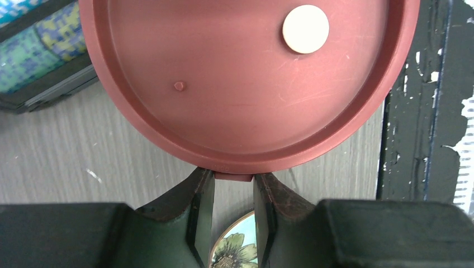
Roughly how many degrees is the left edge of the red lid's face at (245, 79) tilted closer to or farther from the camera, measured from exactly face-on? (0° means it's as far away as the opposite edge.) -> 2° closer.
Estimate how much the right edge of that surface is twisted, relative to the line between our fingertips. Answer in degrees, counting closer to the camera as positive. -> 0
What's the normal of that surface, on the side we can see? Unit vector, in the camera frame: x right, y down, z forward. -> x=0.00, y=0.21, z=-0.98
